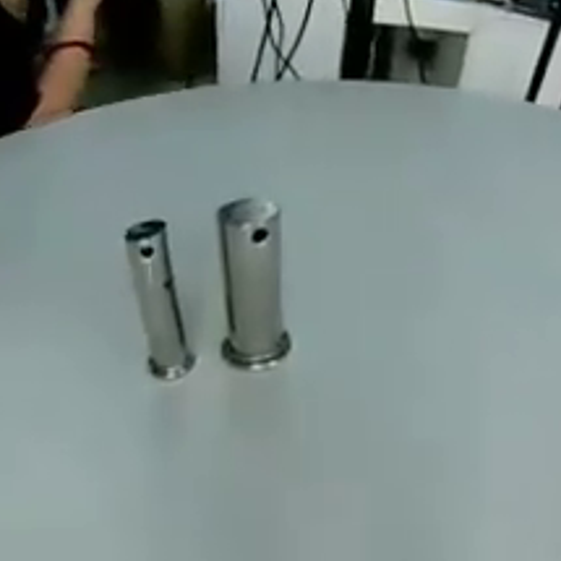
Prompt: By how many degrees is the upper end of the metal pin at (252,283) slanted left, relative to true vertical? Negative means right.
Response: 0

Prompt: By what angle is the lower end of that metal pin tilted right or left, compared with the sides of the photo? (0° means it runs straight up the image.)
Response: 3° right

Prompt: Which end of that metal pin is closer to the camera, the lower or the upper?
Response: upper

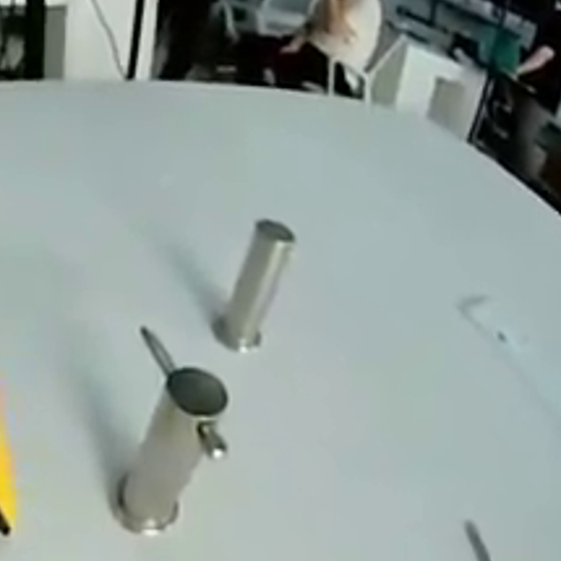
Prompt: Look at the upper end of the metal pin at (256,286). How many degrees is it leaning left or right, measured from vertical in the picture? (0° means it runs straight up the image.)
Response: 21° right

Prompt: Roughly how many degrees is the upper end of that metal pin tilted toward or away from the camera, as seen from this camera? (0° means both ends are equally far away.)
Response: 32° toward

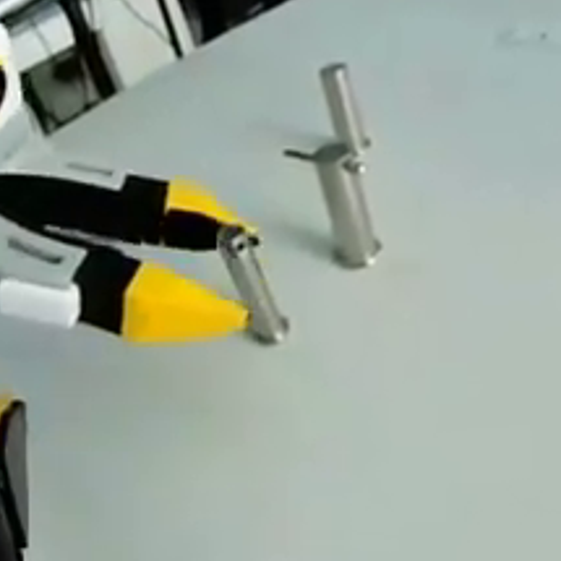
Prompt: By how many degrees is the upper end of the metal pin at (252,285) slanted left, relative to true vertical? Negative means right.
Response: -1

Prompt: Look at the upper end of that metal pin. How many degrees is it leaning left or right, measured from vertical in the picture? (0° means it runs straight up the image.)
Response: 21° left

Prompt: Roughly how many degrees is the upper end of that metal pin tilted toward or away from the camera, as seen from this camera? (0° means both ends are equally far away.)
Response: 39° toward

